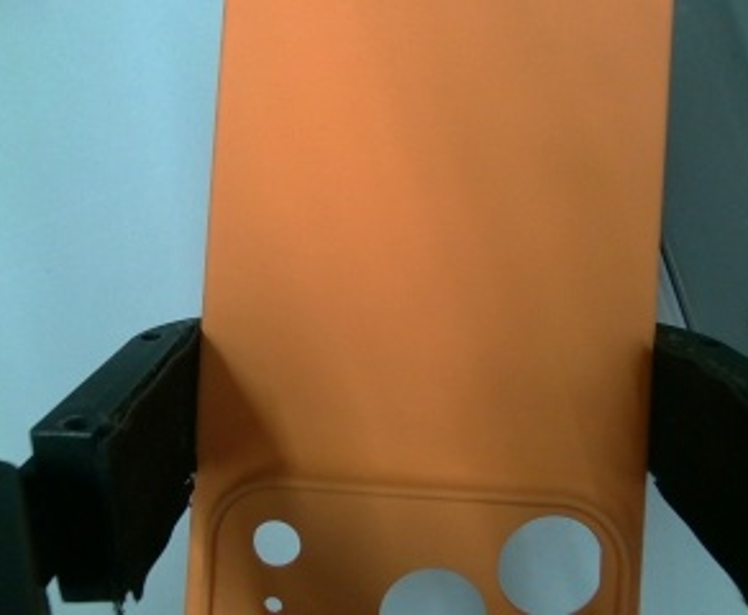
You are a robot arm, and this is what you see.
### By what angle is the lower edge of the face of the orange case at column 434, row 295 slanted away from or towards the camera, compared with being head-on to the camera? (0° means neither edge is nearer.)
2° towards.

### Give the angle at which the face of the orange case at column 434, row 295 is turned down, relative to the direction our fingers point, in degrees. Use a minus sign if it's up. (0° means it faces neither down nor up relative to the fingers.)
-18

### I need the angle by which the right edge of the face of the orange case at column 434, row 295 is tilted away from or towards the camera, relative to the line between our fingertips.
1° towards.

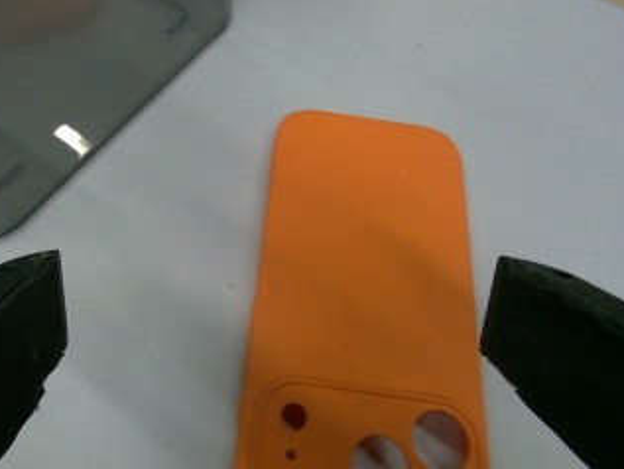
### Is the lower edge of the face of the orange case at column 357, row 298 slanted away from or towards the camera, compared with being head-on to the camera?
Towards.

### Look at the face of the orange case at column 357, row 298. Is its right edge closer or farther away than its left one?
Farther away.

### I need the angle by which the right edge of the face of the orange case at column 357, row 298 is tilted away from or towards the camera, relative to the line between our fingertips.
3° away.

